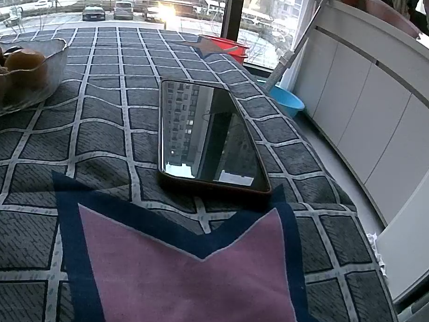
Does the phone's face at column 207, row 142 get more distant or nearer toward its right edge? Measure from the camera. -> more distant
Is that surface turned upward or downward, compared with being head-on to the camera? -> up
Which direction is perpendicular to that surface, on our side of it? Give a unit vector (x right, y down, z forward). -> x=0.23, y=-0.79, z=-0.57
